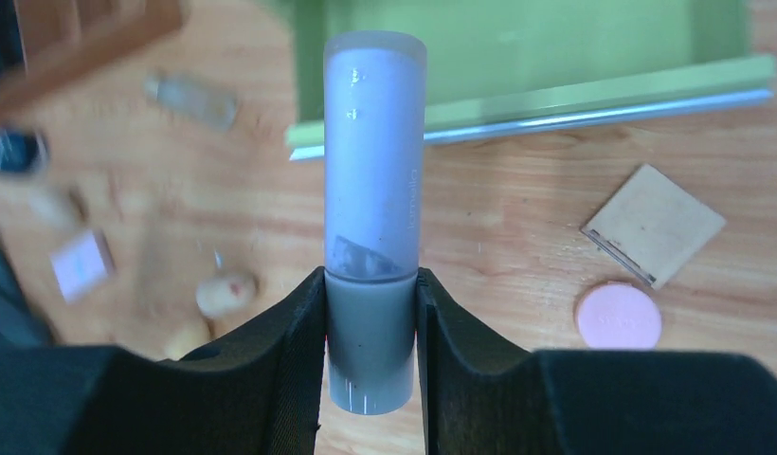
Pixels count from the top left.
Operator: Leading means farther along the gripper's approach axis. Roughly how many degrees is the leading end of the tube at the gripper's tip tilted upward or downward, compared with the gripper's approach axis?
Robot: Up by 50 degrees
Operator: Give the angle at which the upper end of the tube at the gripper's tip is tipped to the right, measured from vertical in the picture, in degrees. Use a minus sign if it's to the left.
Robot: 2
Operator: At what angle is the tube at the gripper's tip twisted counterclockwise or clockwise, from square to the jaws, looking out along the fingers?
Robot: CW by 3 degrees
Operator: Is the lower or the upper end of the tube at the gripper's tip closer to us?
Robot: Upper
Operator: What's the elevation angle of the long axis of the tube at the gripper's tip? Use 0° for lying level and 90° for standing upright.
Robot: 10 degrees
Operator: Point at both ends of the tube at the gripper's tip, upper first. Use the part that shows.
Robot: (378, 31) and (366, 414)
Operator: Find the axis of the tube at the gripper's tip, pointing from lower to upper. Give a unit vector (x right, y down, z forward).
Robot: [0.04, -0.99, -0.17]
